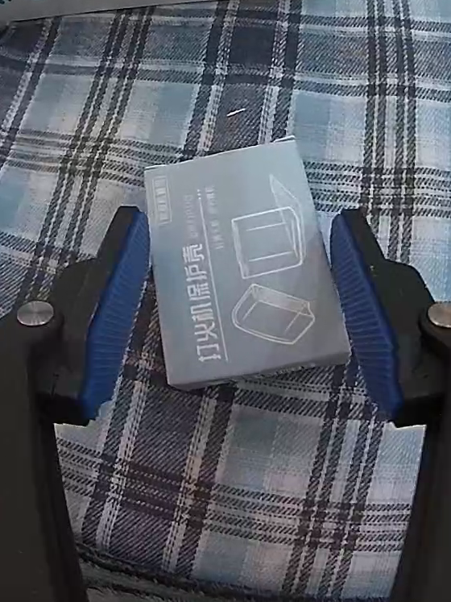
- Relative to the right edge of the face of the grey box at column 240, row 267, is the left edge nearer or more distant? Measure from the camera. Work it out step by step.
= Normal (right, down, forward): [-0.17, -0.20, -0.96]
Result: More distant
